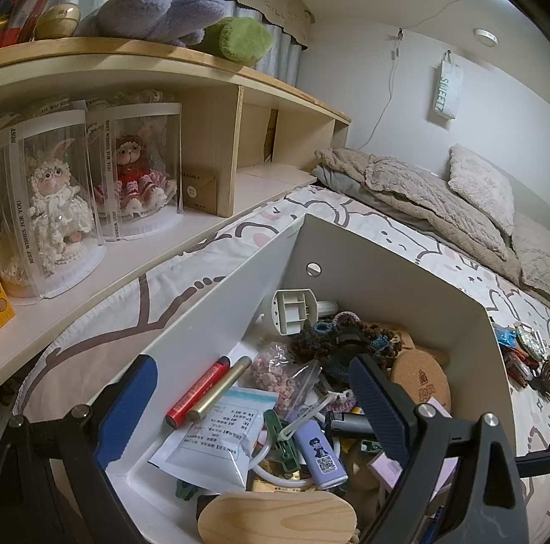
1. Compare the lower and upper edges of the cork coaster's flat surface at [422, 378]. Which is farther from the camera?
upper
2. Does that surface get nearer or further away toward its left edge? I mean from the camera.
nearer
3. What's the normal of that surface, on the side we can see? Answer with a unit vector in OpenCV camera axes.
[0.33, -0.66, -0.67]
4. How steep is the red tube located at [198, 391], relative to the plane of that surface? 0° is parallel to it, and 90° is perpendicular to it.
11°
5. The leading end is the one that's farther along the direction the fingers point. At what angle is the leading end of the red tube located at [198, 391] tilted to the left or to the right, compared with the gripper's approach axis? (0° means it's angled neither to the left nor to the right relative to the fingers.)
30° right
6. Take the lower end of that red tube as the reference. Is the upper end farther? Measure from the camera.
yes
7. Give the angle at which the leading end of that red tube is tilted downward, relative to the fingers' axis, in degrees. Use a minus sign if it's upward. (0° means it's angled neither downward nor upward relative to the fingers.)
-12
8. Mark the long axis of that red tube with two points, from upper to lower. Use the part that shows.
[229, 358] and [166, 423]
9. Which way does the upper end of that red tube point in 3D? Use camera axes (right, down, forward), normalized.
[0.41, -0.35, 0.84]
